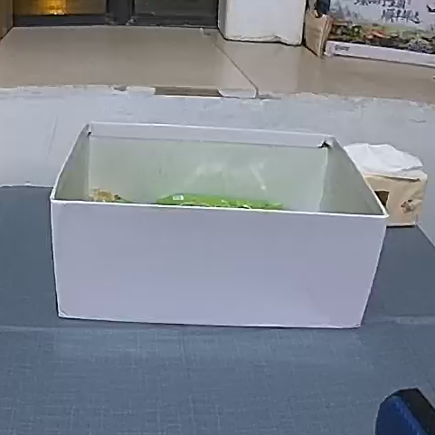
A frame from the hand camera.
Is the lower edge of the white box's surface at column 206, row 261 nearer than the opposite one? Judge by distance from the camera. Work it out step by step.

Normal (right, down, forward): x=0.06, y=0.49, z=-0.87
Result: No

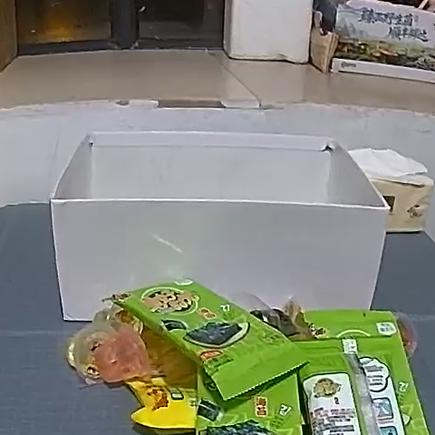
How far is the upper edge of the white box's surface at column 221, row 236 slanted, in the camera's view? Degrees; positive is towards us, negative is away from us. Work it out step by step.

Normal (right, down, forward): x=0.05, y=0.44, z=-0.90
Result: 28

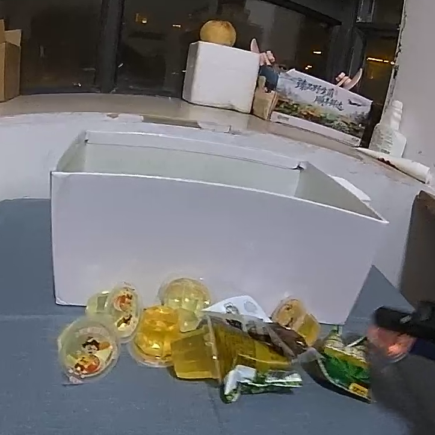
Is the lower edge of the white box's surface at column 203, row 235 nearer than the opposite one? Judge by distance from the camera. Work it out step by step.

Normal (right, down, forward): x=0.19, y=0.40, z=-0.90
Result: No

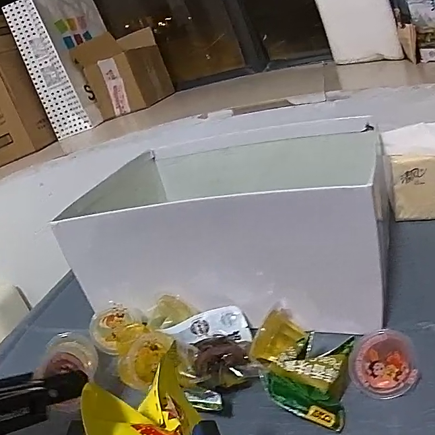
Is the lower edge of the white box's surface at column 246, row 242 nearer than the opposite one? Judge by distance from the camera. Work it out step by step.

Normal (right, down, forward): x=-0.34, y=0.46, z=-0.82
Result: No

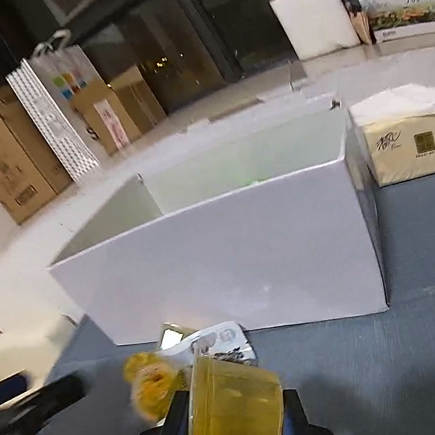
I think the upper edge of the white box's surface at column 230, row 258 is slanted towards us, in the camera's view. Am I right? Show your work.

Normal (right, down, forward): x=-0.27, y=0.54, z=-0.80
Result: Yes

